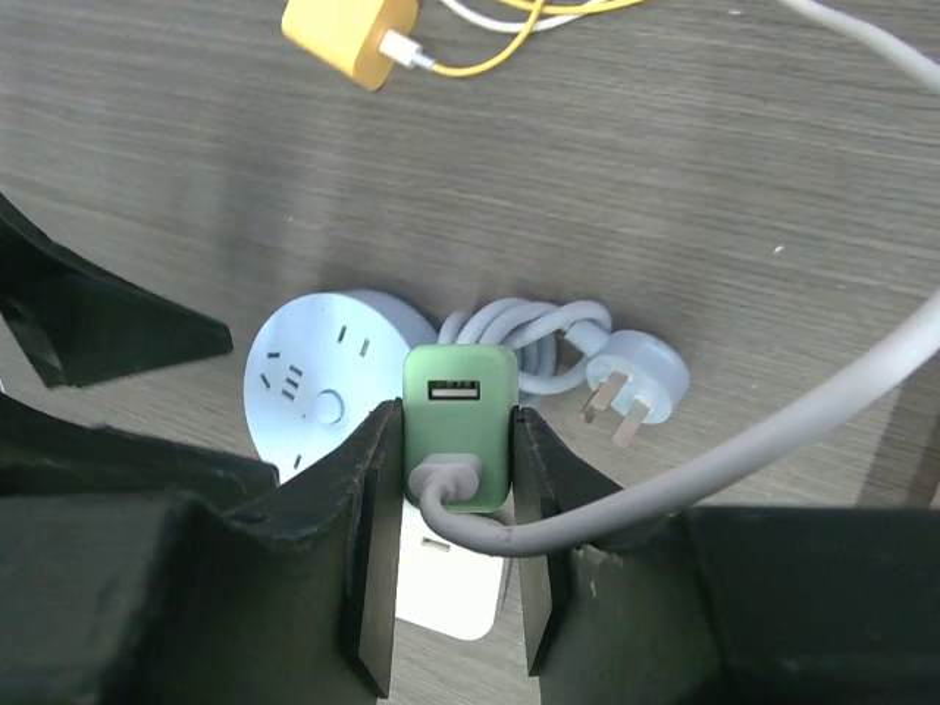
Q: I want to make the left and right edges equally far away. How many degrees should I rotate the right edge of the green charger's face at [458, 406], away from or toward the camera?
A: turn it 6° away from the camera
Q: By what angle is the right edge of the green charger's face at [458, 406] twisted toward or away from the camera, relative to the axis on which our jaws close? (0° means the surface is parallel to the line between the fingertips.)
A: 5° toward the camera
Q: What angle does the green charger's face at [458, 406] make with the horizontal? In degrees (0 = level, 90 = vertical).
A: 18°
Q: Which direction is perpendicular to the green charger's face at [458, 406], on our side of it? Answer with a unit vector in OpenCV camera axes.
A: (-0.09, -0.12, -0.99)
